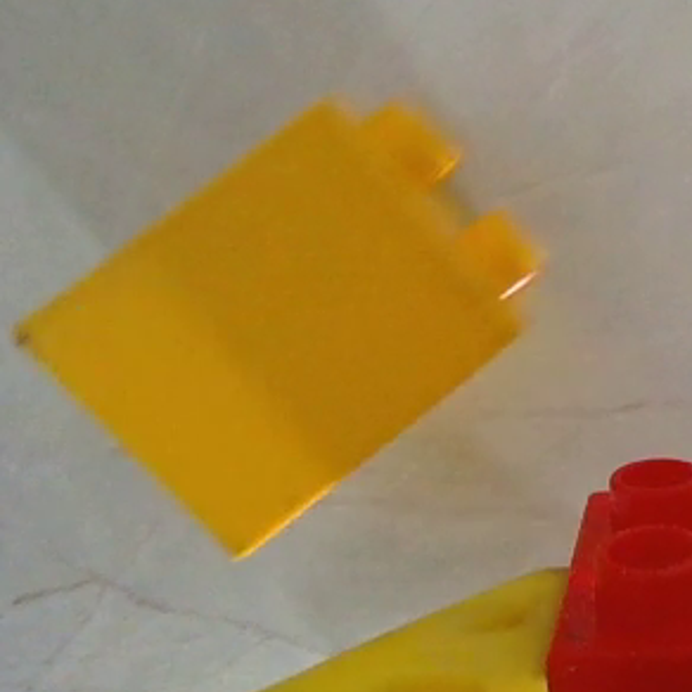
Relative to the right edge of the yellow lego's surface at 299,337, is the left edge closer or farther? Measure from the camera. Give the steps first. Normal (right, down, forward): x=-0.19, y=0.16, z=-0.97
Result: farther
